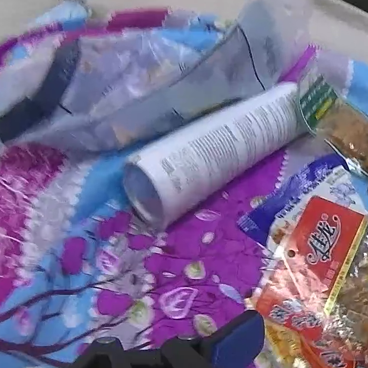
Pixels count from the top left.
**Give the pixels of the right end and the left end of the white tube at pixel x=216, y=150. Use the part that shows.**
x=304, y=100 and x=132, y=206

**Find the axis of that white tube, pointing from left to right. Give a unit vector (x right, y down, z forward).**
[0.73, -0.47, 0.49]

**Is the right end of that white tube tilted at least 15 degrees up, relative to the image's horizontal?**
Yes.

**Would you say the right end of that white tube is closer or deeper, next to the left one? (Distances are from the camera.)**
Deeper.

